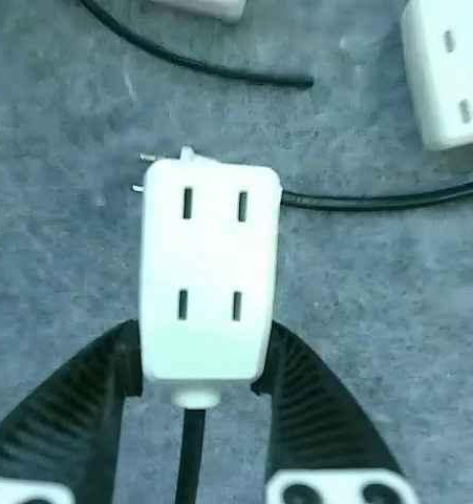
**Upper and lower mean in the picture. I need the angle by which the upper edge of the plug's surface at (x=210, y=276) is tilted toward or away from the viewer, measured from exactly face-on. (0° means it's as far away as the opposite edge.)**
7 degrees toward the viewer

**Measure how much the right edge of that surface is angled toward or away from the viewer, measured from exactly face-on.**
8 degrees away from the viewer

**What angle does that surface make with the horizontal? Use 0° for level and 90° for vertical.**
19 degrees

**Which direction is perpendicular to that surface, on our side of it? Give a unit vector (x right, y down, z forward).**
x=0.19, y=0.07, z=-0.98

